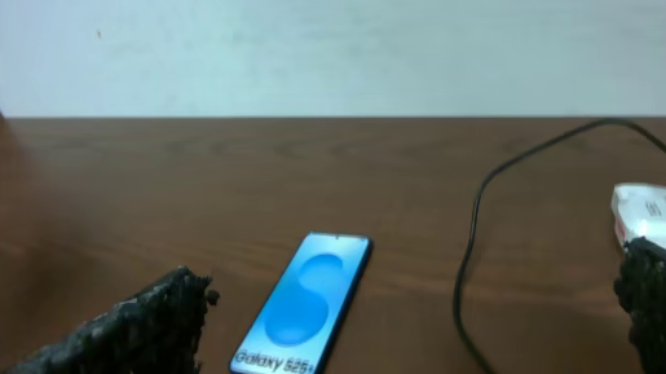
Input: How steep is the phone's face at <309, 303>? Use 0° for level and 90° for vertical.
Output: 1 deg
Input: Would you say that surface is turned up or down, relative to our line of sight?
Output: up
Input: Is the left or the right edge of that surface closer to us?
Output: right
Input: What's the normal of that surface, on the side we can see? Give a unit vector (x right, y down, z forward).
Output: (-0.18, -0.80, -0.58)
